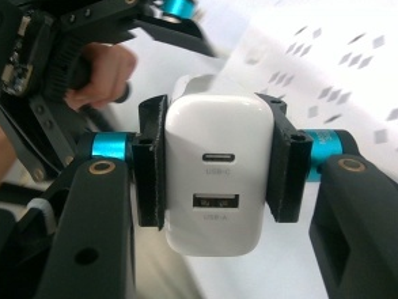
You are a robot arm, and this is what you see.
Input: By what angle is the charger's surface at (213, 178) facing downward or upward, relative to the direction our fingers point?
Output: 1 degree down
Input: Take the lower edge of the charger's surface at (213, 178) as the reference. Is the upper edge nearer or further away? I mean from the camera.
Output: nearer
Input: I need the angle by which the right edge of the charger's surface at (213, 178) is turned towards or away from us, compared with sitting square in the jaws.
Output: 1 degree towards
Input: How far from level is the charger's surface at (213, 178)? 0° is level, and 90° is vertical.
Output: 57 degrees
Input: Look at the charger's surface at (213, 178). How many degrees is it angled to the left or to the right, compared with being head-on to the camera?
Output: 4 degrees right
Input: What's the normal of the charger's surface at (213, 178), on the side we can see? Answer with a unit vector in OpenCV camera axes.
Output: [0.02, 0.36, -0.93]
